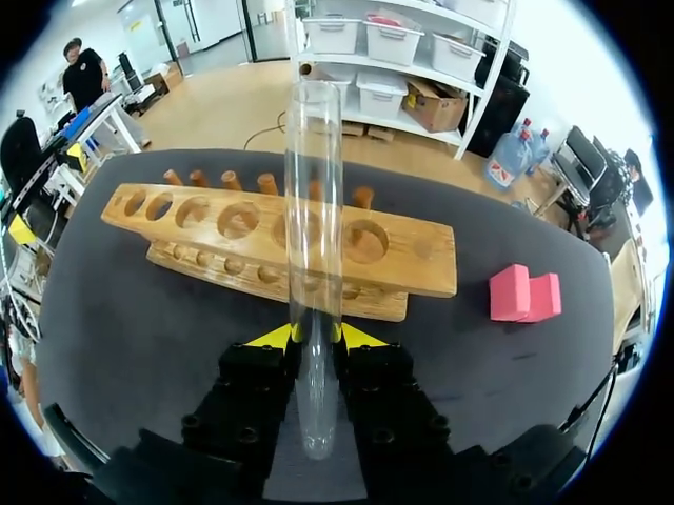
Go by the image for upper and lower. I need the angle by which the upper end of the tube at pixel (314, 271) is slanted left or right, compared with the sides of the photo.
1 degree left
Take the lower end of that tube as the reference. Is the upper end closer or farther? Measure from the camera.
Closer
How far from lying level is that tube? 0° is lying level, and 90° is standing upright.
30 degrees
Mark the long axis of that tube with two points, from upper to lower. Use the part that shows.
(314, 81) and (320, 459)
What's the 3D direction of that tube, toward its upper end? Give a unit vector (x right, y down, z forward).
x=0.00, y=-0.99, z=-0.10
